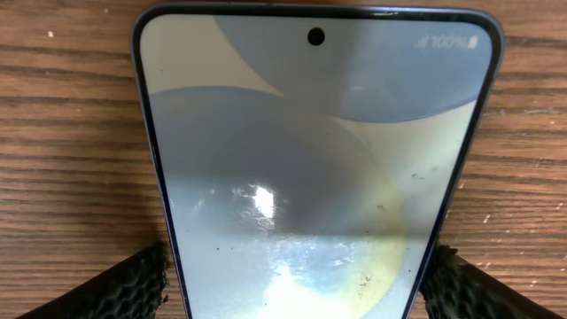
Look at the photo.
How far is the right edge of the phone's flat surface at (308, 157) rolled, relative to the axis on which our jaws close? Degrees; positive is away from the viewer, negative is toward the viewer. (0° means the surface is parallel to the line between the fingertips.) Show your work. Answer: Normal (right, down, forward): (-0.01, 0.44, -0.90)
Line between the fingertips: (1.00, 0.01, 0.00)
Result: 0
